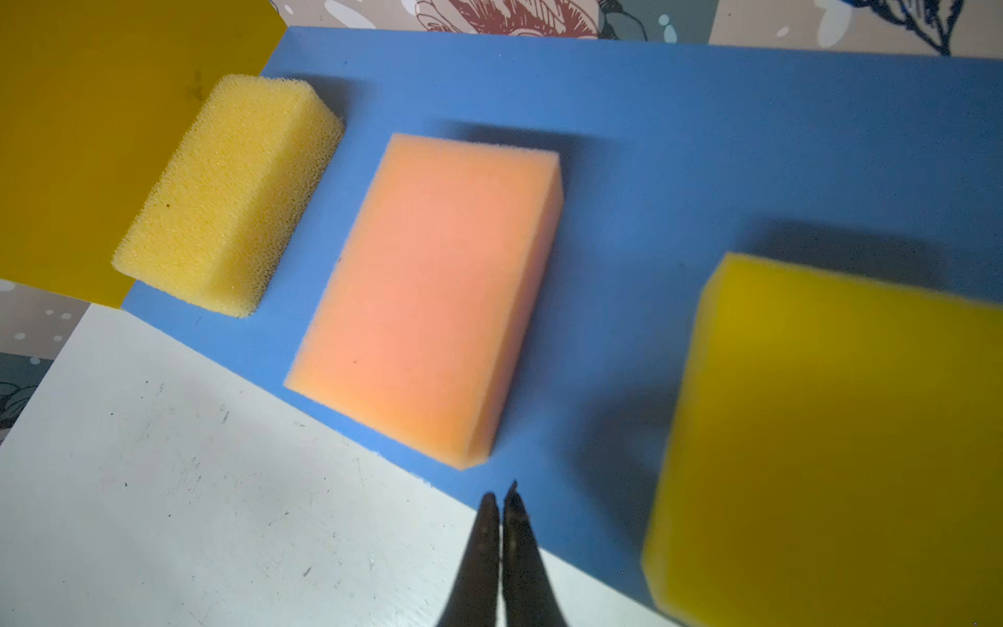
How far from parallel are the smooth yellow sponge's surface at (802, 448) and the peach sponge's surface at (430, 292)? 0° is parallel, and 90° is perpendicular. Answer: 2 degrees
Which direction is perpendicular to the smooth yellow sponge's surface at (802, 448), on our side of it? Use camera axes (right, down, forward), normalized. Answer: [-0.28, -0.28, -0.92]
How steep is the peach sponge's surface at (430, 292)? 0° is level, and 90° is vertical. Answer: 0 degrees
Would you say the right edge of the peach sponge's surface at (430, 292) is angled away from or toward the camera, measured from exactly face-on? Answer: Toward
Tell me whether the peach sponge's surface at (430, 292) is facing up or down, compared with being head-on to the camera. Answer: Up
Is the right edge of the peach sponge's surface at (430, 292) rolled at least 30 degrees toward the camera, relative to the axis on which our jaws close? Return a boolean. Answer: False
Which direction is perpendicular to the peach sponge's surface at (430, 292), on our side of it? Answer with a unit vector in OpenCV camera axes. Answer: [-0.25, -0.28, -0.93]
